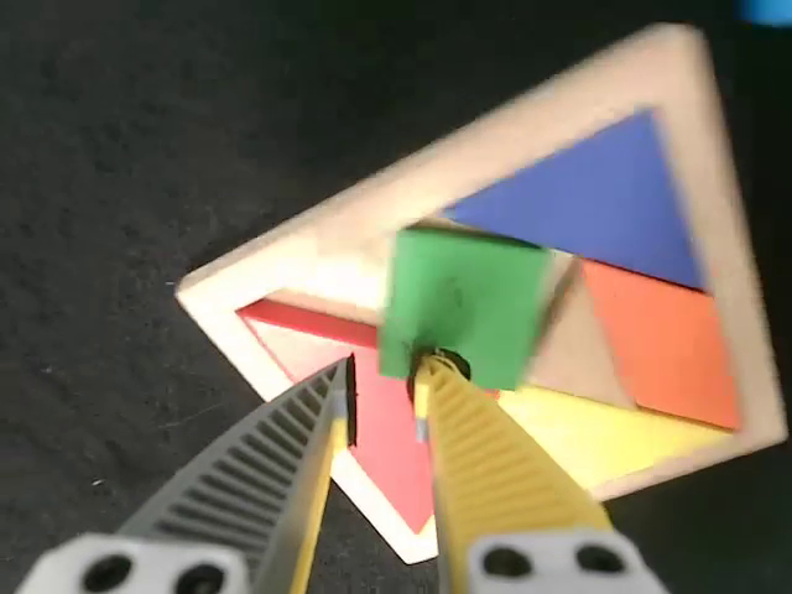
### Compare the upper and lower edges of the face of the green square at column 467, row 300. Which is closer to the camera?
upper

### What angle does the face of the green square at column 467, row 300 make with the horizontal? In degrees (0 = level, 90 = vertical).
3°

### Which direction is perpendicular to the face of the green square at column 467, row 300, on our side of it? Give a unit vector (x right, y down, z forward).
(0.01, 0.54, -0.84)

